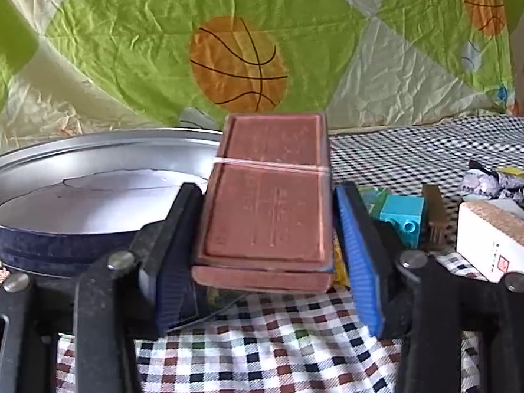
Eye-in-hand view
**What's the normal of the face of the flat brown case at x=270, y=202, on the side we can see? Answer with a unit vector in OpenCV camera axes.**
x=-0.04, y=-0.62, z=-0.78

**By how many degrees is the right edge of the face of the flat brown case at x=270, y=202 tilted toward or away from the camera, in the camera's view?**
Toward by 1°

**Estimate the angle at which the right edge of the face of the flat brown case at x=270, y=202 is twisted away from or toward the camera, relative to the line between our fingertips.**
Toward by 2°

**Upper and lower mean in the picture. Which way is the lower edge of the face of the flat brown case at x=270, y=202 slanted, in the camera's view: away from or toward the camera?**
Toward

